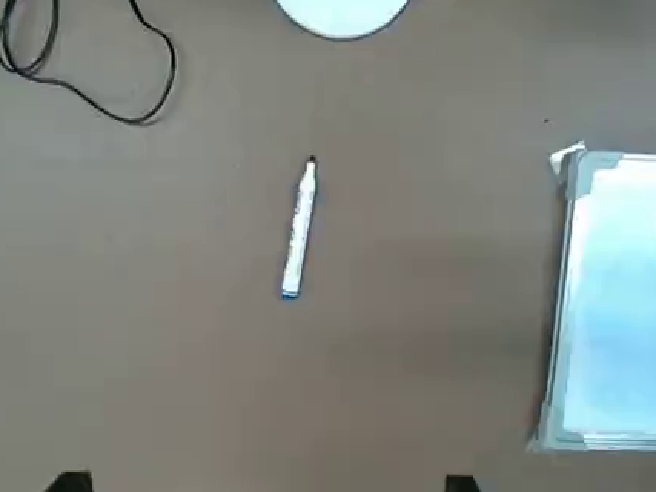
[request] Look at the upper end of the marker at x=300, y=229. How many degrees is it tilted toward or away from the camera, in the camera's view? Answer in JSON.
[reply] {"direction": "toward", "degrees": 1}
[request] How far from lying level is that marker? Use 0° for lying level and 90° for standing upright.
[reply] 2°
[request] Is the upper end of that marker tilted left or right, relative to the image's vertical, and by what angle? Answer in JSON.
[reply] {"direction": "right", "degrees": 10}
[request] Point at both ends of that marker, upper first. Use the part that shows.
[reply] x=312, y=157 and x=288, y=299
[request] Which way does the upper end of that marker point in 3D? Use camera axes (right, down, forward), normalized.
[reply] (0.17, -0.98, -0.04)
